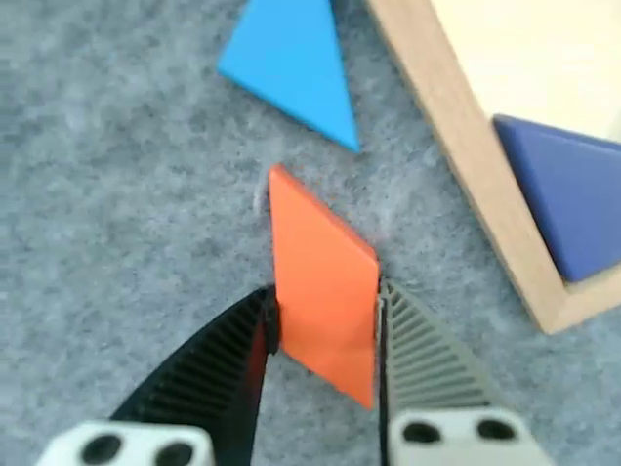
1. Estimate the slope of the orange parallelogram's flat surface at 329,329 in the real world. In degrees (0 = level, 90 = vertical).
8 deg
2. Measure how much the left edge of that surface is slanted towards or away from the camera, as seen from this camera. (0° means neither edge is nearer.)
8 deg away
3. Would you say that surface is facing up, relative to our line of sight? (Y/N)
N
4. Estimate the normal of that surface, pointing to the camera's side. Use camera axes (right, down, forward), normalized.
(-0.15, 0.37, -0.92)
